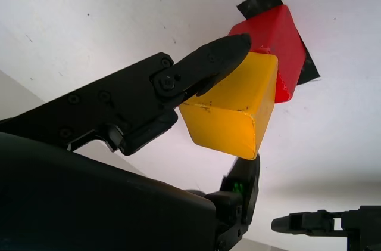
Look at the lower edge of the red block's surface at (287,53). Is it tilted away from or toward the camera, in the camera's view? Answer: toward
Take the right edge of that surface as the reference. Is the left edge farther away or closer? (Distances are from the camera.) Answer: closer
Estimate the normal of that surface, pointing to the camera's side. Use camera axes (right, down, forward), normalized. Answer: x=0.67, y=-0.08, z=-0.74
